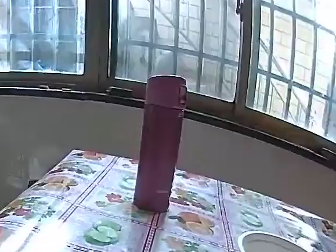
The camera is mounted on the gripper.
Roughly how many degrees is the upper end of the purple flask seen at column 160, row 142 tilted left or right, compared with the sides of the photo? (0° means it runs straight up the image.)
Right by 9 deg.
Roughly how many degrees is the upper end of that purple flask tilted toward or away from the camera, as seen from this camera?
Toward by 11 deg.
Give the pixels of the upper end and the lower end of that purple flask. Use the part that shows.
column 169, row 74 and column 148, row 211
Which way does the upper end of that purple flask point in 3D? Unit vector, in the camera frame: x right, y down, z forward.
(0.19, -0.97, -0.13)
